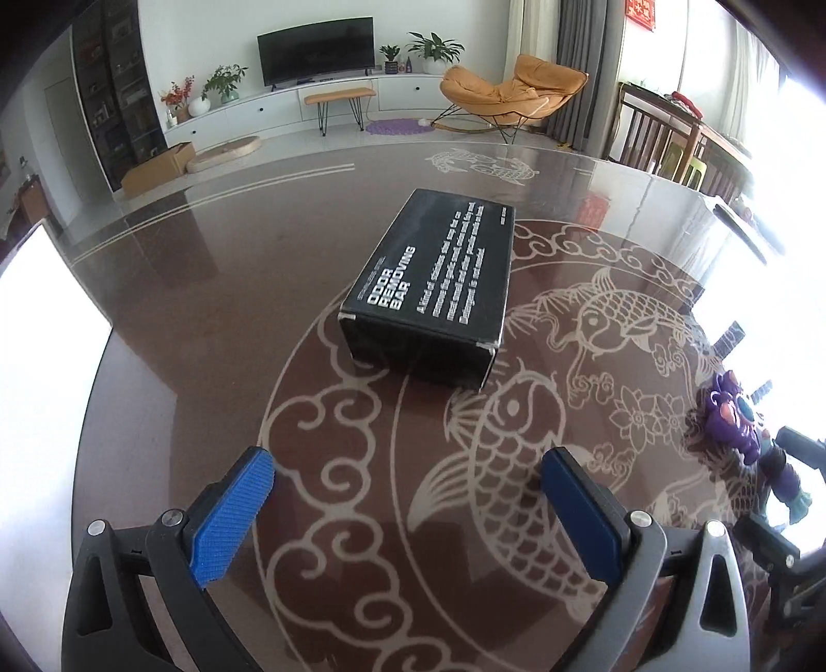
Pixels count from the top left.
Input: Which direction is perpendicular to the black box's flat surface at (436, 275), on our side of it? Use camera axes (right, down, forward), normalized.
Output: x=-0.01, y=-0.61, z=-0.79
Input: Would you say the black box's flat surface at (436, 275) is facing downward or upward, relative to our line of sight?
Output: upward
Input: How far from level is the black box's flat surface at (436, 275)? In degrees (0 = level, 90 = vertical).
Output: 2 degrees
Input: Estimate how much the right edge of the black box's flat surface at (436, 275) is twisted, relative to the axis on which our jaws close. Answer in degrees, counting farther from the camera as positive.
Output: -3
